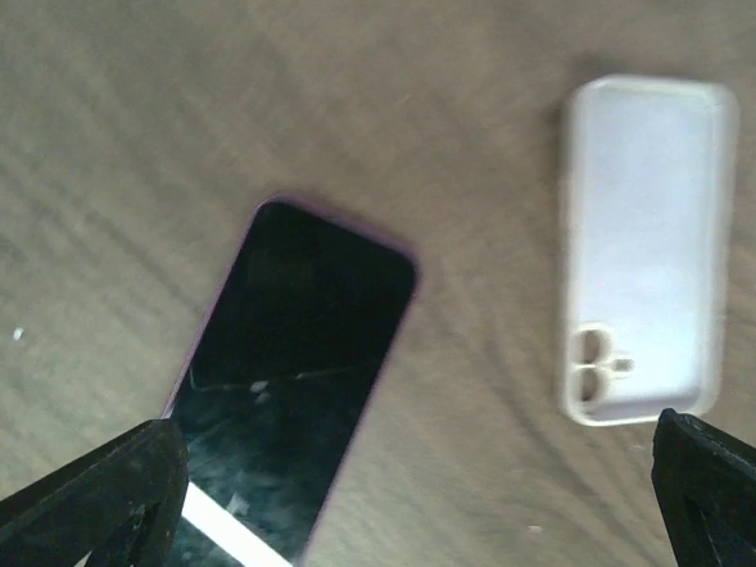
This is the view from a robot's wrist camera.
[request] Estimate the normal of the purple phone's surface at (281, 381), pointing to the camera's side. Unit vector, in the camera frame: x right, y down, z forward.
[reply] x=0.16, y=0.10, z=-0.98
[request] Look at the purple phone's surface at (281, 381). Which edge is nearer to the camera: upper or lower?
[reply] the upper edge
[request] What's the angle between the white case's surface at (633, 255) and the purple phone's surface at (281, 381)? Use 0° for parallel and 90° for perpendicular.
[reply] 2°
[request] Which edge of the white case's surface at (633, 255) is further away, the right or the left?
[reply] the right edge
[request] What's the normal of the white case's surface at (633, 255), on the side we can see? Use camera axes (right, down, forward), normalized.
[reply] x=0.14, y=0.11, z=-0.98
